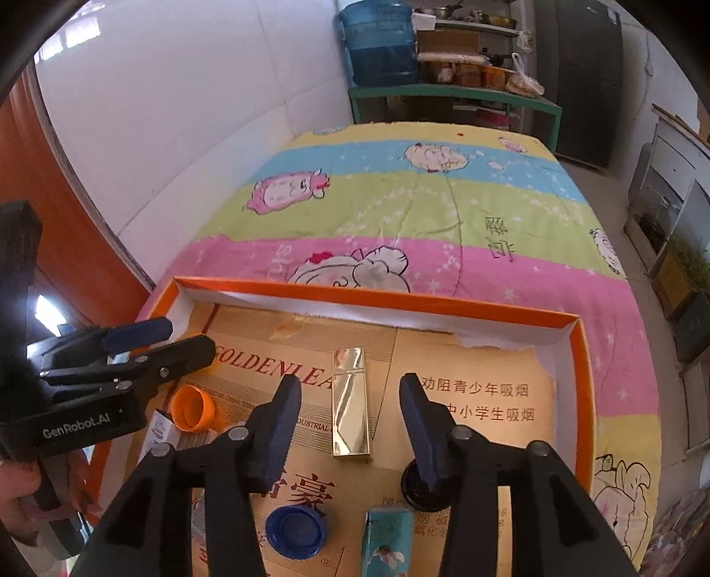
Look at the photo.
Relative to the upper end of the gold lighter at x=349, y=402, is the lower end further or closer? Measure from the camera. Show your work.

Ends: lower x=350, y=457; upper x=349, y=347
Axis, upper to lower (right, down, forward): [0.02, 0.71, -0.71]
Result: closer

